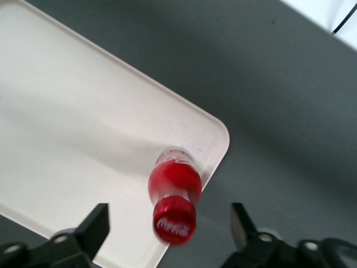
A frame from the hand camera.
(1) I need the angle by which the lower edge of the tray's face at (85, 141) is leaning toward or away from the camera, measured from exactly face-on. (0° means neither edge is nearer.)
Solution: 5° away from the camera
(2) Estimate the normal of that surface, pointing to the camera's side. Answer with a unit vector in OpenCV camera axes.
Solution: (0.06, 0.05, -1.00)
